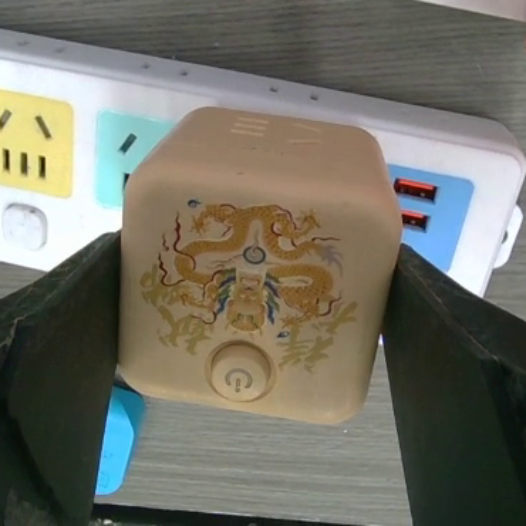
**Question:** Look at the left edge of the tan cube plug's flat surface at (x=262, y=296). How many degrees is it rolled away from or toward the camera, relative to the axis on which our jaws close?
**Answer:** Away from the camera by 5 degrees

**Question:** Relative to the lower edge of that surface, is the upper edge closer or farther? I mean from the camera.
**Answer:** Closer

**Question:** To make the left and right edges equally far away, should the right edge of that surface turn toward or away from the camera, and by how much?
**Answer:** Turn it away from the camera by 6 degrees

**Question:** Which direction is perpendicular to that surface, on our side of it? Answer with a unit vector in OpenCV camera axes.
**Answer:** [-0.10, 0.34, -0.94]

